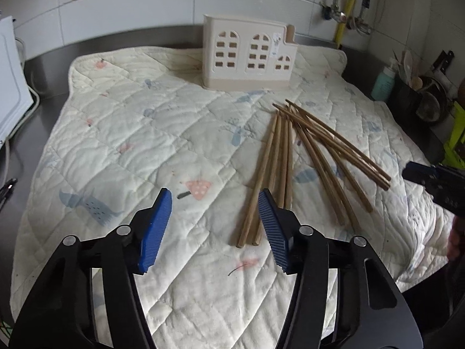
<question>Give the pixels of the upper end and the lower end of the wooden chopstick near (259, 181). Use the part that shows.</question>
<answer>(275, 113) and (239, 247)</answer>
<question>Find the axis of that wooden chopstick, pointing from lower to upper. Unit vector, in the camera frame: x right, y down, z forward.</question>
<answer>(0.29, -0.72, 0.62)</answer>
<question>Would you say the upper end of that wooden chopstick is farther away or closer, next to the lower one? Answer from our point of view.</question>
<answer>farther away</answer>
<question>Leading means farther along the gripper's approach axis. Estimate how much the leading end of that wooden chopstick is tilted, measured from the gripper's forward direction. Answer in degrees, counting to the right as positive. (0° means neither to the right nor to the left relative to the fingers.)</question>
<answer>23</answer>
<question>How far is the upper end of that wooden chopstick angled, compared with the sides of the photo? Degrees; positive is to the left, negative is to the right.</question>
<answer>-15</answer>
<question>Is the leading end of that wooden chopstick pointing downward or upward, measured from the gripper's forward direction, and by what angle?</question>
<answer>26 degrees up</answer>
